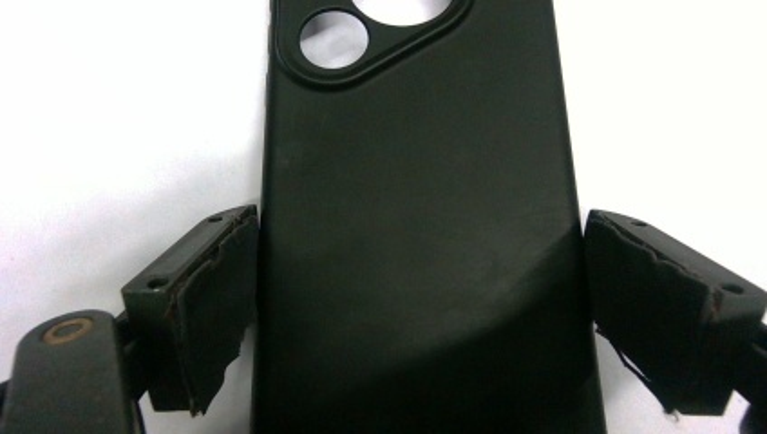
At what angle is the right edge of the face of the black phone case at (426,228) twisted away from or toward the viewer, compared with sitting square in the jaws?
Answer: Toward by 1°.
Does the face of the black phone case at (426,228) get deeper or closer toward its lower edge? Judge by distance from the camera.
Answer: Closer.
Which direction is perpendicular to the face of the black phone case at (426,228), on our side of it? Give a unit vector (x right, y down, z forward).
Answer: x=-0.01, y=-0.17, z=-0.99
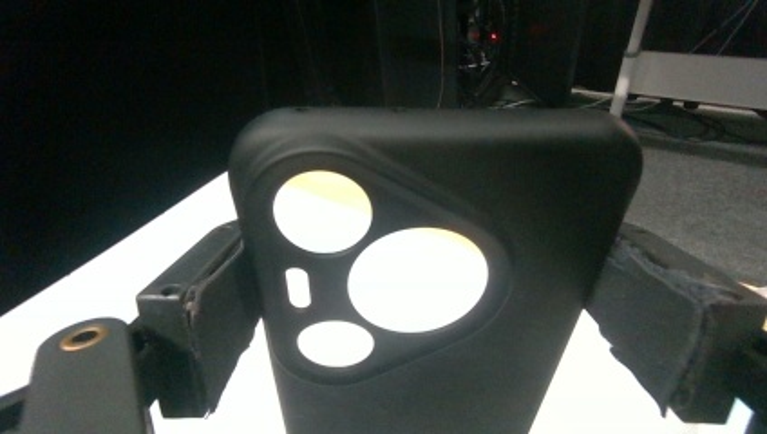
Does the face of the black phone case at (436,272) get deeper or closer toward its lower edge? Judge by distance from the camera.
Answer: Deeper.
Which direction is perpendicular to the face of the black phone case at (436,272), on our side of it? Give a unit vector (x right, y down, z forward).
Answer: x=0.04, y=0.43, z=-0.90
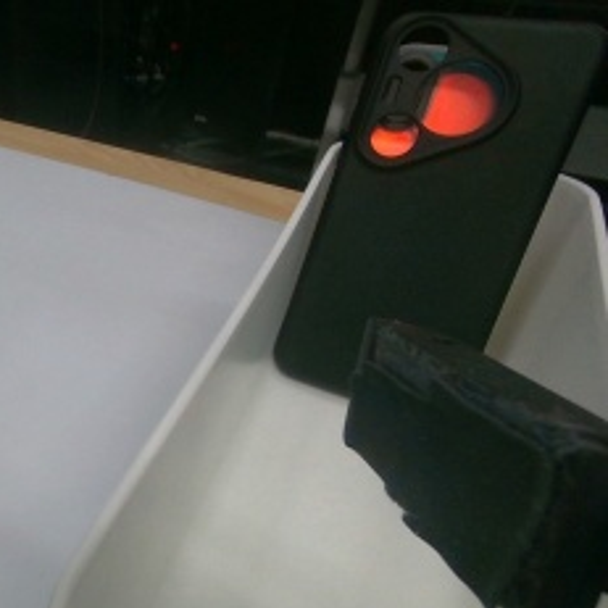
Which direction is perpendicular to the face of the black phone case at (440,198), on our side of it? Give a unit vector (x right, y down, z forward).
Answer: x=0.00, y=0.07, z=-1.00
